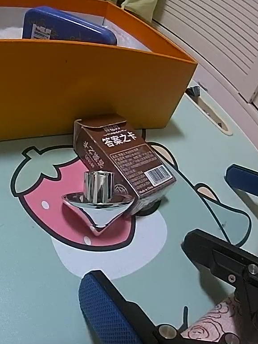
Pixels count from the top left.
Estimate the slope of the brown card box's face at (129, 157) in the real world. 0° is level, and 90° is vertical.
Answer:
3 degrees
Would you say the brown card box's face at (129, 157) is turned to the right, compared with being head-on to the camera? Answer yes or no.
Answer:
Yes
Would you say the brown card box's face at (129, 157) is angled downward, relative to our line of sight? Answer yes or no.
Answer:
No
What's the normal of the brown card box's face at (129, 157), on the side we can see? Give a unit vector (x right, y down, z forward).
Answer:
[0.42, -0.64, -0.64]
